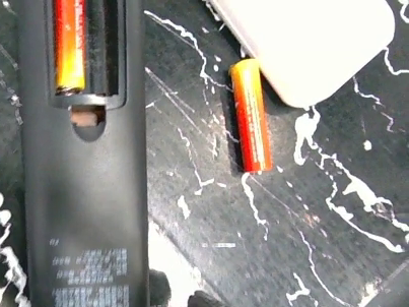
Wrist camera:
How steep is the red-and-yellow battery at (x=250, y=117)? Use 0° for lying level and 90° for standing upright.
1°.
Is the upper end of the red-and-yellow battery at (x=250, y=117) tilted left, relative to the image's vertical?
Yes.
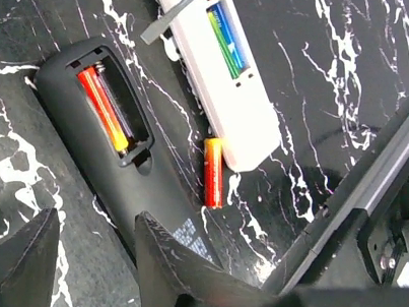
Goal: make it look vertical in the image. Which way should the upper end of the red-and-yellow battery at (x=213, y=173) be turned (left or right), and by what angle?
0°.
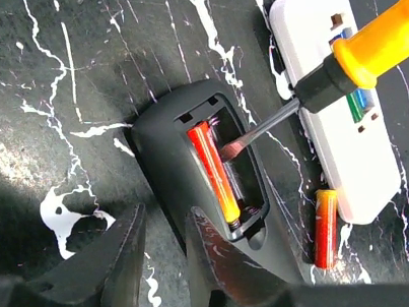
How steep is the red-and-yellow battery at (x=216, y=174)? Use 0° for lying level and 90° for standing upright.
1°.
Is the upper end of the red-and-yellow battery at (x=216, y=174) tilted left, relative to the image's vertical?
Yes.
